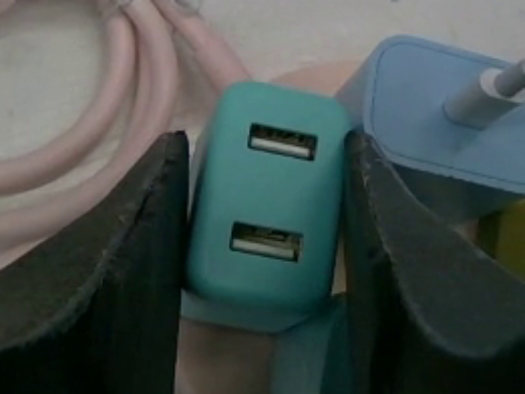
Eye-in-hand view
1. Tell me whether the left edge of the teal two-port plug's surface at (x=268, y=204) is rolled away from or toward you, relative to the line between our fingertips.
toward me
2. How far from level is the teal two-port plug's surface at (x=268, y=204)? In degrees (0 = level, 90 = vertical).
5°
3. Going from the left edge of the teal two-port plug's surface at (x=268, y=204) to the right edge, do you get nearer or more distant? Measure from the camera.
more distant
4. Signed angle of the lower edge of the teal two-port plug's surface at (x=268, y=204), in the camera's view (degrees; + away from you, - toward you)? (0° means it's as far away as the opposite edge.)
-7
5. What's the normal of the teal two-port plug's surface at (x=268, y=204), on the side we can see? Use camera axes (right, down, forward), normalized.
[0.16, -0.13, -0.98]
